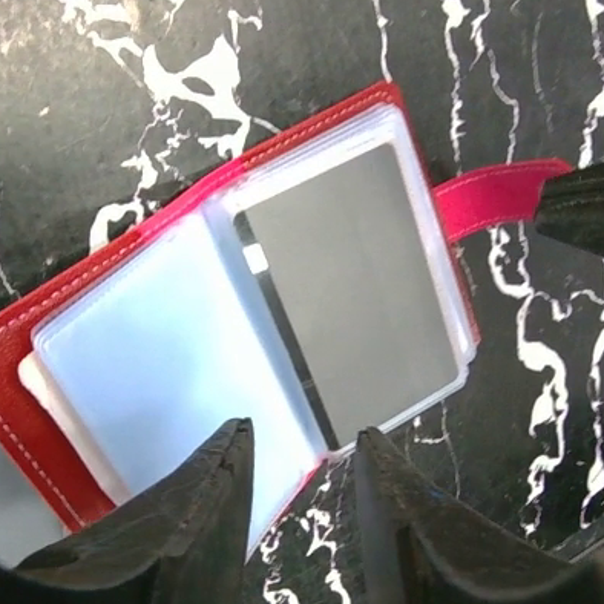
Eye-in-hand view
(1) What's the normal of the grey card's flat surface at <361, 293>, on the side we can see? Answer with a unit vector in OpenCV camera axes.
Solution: (0.40, 0.22, -0.89)
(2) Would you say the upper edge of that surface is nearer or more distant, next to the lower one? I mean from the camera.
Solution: Nearer.
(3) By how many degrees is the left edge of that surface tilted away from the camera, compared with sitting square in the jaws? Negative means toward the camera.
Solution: -25
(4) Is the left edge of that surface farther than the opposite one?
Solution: No.
